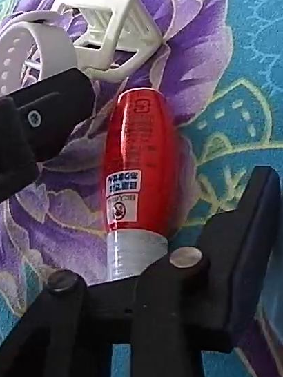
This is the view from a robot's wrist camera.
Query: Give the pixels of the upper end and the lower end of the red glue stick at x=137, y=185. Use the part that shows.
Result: x=144, y=87 and x=138, y=282
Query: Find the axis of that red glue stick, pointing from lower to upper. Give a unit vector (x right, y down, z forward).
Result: x=0.05, y=-0.92, z=0.38
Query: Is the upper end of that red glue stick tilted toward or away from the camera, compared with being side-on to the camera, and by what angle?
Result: 24° away from the camera
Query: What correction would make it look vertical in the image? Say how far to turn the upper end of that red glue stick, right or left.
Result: turn it 2° left
